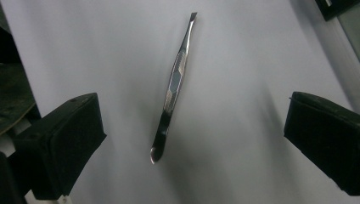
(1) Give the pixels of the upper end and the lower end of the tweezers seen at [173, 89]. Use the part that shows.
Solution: [194, 12] and [153, 163]
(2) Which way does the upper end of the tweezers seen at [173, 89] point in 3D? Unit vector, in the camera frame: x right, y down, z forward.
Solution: [0.25, -0.97, 0.04]
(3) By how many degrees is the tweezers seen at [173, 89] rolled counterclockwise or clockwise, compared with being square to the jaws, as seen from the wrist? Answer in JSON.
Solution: {"direction": "clockwise", "degrees": 15}
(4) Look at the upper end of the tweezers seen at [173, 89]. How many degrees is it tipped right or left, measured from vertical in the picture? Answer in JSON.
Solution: {"direction": "right", "degrees": 15}
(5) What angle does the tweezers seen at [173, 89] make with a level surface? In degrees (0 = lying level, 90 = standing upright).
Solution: 0°
